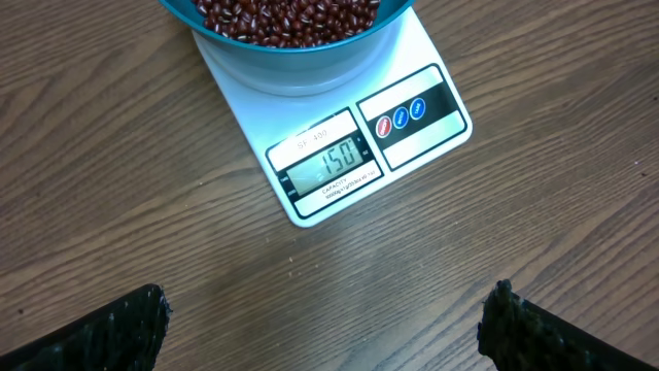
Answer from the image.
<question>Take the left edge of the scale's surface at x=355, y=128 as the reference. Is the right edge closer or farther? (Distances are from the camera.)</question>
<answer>farther</answer>
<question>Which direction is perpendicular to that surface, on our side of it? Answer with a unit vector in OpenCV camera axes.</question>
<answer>(0.09, 0.01, -1.00)</answer>
